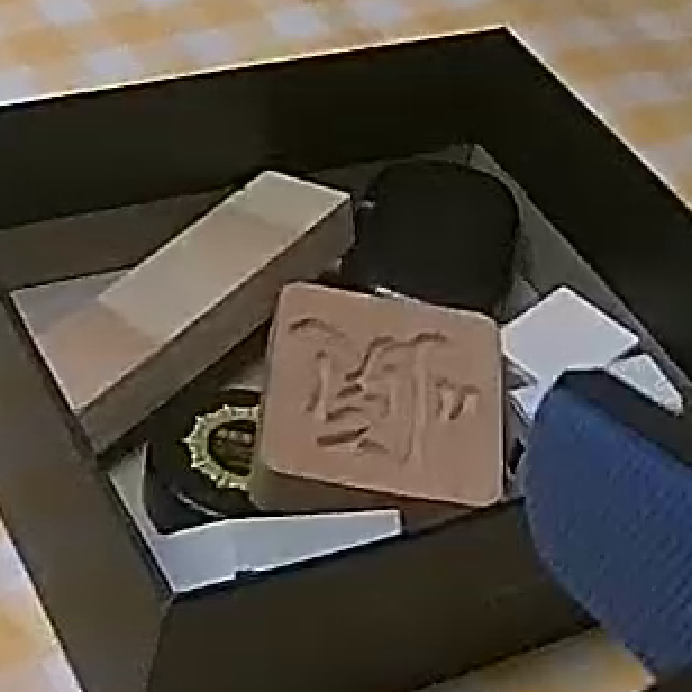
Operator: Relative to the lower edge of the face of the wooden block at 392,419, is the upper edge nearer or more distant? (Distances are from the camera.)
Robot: More distant.
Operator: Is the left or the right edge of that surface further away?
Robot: The right edge.
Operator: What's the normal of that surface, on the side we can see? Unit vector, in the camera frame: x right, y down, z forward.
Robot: [0.21, -0.73, -0.65]
